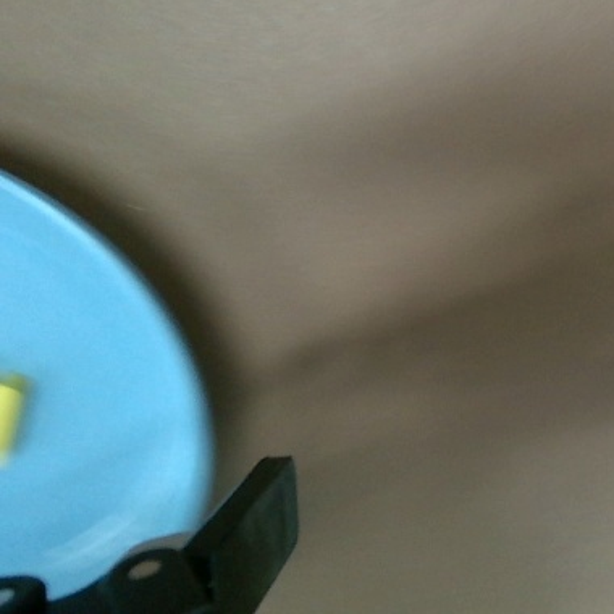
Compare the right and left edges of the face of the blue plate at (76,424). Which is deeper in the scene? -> left
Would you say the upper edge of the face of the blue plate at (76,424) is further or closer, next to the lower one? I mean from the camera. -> closer
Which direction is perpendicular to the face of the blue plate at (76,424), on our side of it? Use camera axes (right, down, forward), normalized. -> x=-0.27, y=0.37, z=-0.89
